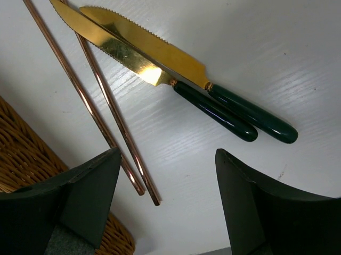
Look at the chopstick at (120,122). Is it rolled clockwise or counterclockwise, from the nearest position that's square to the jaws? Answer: counterclockwise
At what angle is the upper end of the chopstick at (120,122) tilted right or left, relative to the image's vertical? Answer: 25 degrees left
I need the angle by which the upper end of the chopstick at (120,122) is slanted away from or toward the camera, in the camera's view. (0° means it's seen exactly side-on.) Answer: 20 degrees toward
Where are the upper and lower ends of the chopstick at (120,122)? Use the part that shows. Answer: (78,31) and (159,204)
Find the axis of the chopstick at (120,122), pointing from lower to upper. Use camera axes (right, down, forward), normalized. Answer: x=-0.31, y=-0.87, z=-0.39
